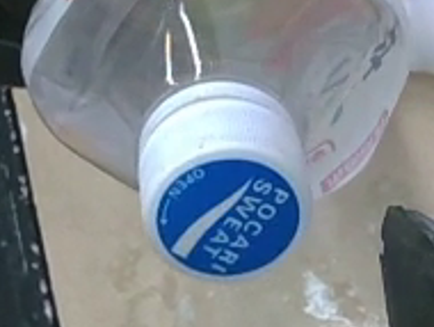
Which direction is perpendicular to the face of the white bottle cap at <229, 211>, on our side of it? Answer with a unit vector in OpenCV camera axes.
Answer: (0.11, 0.43, -0.90)
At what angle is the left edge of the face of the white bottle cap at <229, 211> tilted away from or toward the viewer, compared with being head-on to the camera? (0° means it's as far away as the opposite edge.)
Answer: Toward the viewer by 8 deg.
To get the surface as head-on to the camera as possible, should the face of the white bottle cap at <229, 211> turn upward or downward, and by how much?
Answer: Turn it upward by 29 deg.
